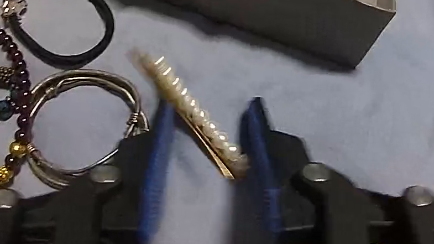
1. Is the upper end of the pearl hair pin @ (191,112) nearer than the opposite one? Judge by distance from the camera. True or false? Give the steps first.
Ends: upper (141,48); lower (243,174)
Axis, lower to upper (right, down, forward): (-0.61, -0.74, 0.27)
Result: False
